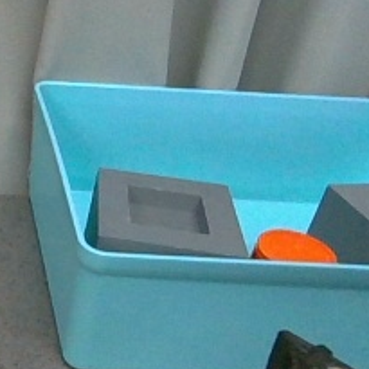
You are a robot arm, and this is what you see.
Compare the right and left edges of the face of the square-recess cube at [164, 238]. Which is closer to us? Left
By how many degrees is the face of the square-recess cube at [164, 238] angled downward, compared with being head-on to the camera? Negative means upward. -58
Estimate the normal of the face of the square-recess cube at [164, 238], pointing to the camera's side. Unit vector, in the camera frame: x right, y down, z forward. x=0.24, y=-0.86, z=-0.45
